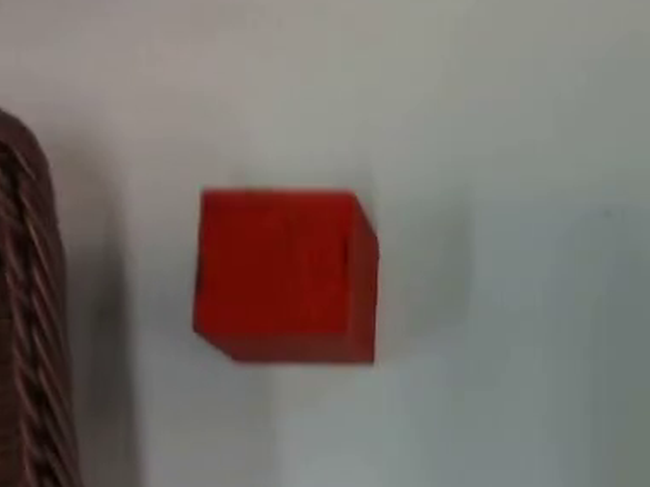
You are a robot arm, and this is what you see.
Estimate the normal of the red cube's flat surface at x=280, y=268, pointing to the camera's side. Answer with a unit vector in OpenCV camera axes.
x=-0.19, y=-0.35, z=-0.92
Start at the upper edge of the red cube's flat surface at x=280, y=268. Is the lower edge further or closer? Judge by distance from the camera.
Closer
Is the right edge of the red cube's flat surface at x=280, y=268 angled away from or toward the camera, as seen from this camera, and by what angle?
14° toward the camera
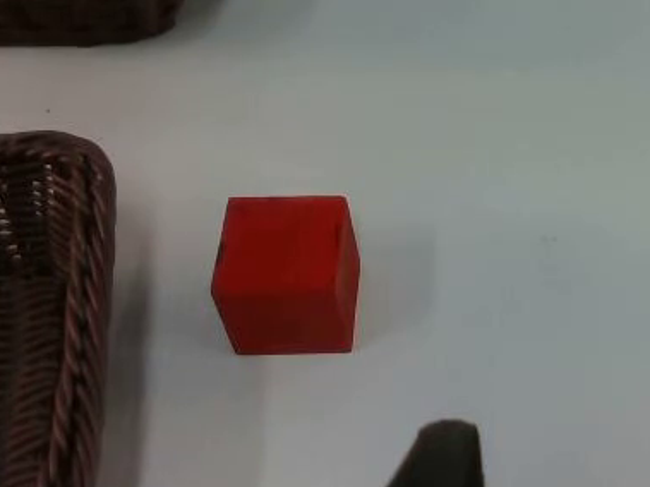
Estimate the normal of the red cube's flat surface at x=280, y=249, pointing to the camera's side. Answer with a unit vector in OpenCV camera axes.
x=-0.14, y=-0.60, z=-0.79
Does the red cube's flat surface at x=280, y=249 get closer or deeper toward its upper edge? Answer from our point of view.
Deeper
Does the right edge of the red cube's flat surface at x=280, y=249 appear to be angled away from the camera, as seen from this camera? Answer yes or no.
No
